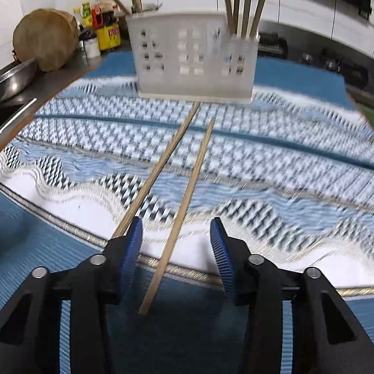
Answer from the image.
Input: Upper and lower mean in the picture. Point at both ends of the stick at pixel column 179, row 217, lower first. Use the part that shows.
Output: column 143, row 315 and column 213, row 117
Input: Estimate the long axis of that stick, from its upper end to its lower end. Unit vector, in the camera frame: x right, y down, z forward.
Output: (-0.27, 0.77, -0.58)
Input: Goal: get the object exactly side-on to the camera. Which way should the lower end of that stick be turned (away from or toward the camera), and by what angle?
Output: Turn it away from the camera by 36 degrees
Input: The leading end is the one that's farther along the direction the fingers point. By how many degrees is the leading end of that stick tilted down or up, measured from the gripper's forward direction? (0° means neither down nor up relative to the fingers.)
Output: Up by 35 degrees
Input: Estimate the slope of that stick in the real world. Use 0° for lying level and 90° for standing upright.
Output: 1 degree
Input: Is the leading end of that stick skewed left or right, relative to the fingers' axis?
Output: Right
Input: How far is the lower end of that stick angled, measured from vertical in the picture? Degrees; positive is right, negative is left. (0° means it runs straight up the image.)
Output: -20
